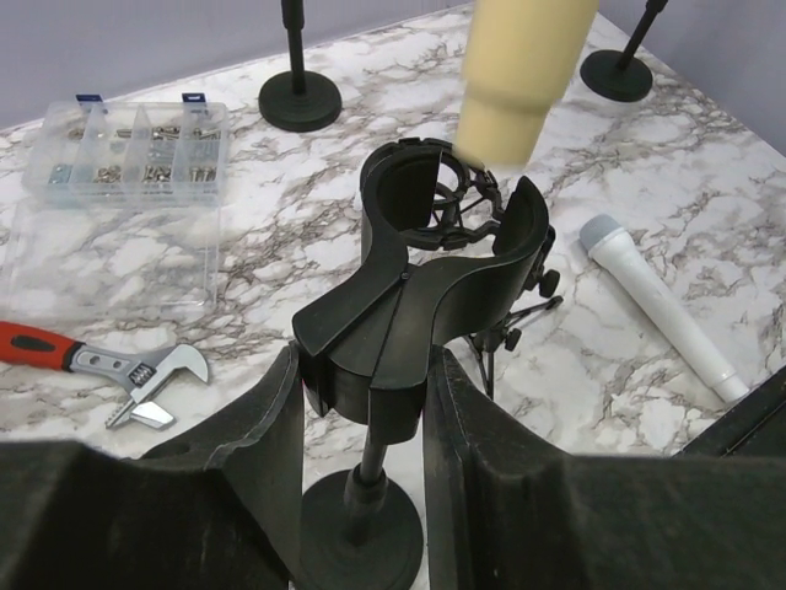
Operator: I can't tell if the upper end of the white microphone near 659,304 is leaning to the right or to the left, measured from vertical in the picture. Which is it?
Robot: to the left
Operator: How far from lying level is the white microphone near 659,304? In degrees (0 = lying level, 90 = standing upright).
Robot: 5°
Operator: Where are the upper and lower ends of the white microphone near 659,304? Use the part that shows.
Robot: 590,220 and 737,399
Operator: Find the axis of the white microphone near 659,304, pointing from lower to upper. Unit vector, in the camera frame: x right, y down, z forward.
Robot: (-0.50, -0.80, 0.33)
